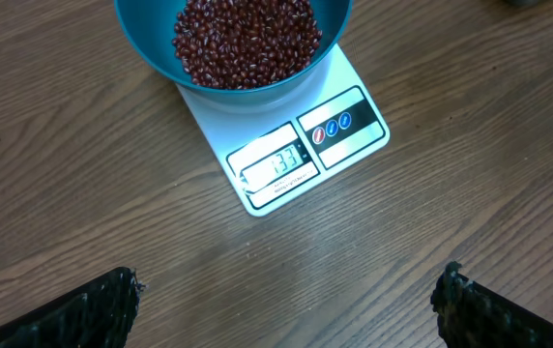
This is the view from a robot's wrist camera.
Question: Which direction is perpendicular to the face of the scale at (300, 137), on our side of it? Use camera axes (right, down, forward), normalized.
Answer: x=0.03, y=-0.08, z=-1.00

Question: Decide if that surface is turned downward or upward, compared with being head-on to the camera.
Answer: up

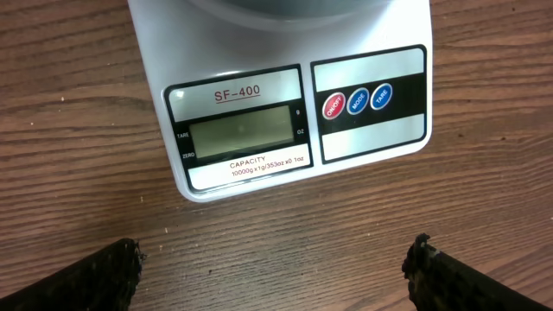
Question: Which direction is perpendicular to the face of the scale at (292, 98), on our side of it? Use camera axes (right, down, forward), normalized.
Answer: x=0.21, y=0.24, z=-0.95

